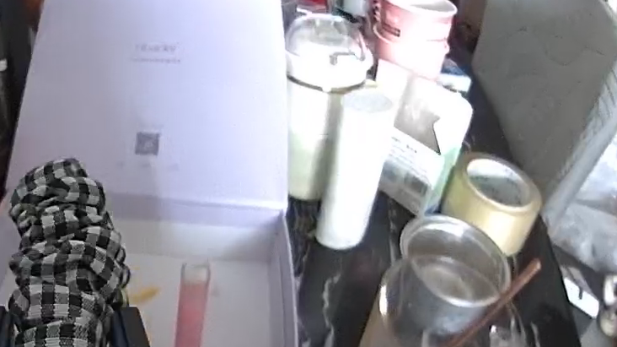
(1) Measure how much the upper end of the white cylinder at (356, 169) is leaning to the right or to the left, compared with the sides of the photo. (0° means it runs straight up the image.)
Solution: right by 12 degrees
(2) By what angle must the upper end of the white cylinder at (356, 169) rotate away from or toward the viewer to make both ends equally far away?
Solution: turn it away from the viewer by 32 degrees
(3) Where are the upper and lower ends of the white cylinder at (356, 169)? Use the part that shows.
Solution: (370, 87) and (336, 249)
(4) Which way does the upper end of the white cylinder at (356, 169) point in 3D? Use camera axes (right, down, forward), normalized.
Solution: [0.14, -0.83, -0.54]
